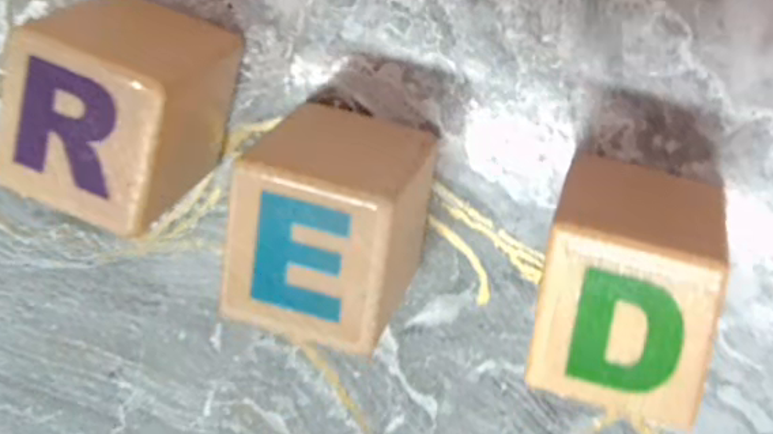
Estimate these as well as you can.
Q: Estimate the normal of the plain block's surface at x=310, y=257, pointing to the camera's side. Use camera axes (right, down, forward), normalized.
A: x=-0.30, y=0.42, z=-0.86
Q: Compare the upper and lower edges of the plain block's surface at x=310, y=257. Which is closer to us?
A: The upper edge
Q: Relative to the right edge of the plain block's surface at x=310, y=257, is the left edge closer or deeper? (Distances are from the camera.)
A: Deeper
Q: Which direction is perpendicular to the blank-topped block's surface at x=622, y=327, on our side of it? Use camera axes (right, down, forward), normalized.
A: x=-0.31, y=0.41, z=-0.86
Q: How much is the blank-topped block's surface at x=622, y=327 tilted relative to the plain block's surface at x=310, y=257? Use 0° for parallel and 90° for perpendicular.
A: 1 degree
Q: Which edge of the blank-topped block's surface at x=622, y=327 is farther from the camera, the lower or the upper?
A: The lower edge
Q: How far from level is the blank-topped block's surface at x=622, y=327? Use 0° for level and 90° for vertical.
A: 1 degree
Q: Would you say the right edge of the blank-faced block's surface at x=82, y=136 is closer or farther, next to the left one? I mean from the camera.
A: Closer
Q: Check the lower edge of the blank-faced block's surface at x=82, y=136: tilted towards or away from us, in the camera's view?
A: Away from us
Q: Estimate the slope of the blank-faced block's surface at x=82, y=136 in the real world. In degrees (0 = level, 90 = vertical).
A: 1 degree
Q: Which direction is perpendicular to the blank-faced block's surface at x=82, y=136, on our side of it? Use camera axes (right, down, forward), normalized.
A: x=-0.29, y=0.42, z=-0.86
